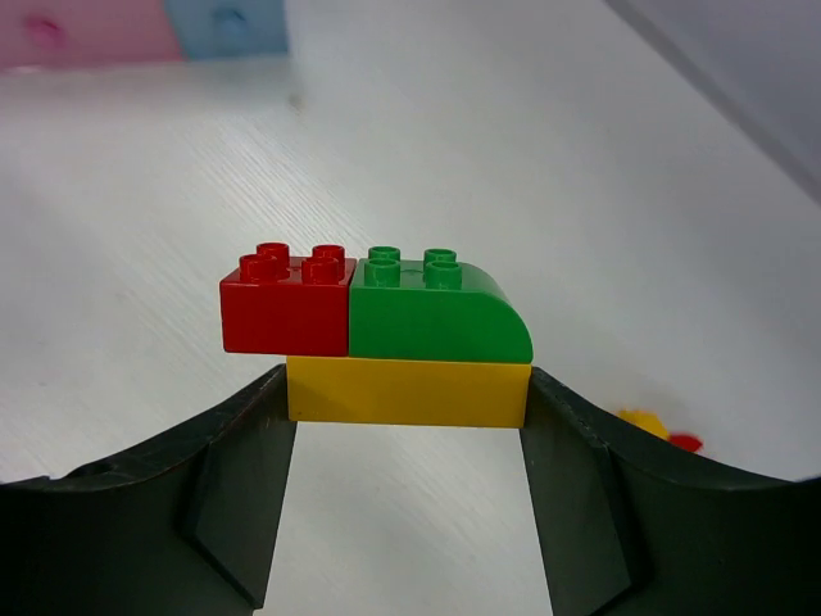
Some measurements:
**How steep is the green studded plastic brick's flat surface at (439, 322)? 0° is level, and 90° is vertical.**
28 degrees

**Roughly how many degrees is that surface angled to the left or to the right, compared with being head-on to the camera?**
5 degrees right

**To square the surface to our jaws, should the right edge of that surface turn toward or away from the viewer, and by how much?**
Turn it 2 degrees toward the viewer

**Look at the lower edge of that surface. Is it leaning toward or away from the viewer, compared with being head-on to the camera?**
Away

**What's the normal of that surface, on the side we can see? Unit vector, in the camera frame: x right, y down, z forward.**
[0.03, 0.29, -0.96]

